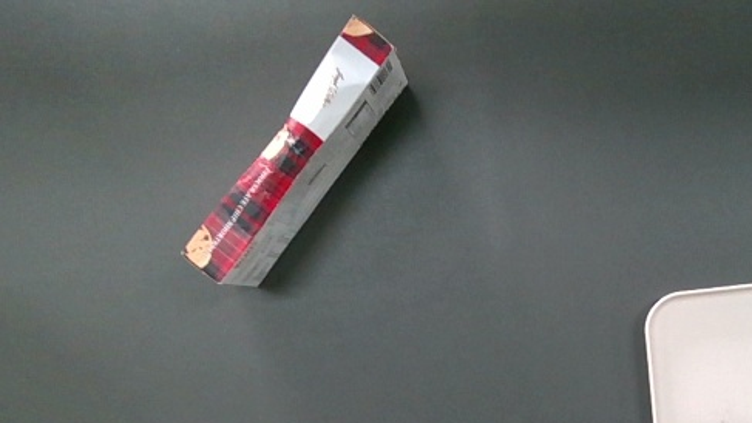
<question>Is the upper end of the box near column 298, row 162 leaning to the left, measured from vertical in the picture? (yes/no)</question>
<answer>No.</answer>
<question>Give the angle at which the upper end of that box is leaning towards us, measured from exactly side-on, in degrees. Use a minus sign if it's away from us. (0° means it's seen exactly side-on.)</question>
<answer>1</answer>
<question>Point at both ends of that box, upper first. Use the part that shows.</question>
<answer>column 386, row 40 and column 214, row 280</answer>
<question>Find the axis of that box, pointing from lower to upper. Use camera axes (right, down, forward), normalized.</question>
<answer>(0.60, -0.80, 0.00)</answer>
